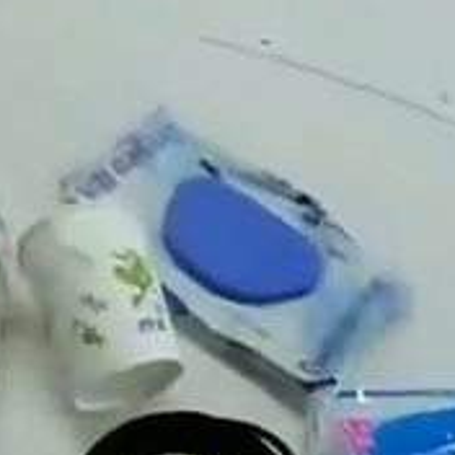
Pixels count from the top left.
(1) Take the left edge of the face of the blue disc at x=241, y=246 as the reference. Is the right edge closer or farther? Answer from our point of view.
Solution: farther
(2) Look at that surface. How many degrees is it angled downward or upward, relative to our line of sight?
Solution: 44° upward
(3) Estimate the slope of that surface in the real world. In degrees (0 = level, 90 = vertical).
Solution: 1°
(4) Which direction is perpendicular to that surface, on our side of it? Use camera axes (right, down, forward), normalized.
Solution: (0.16, -0.70, -0.69)
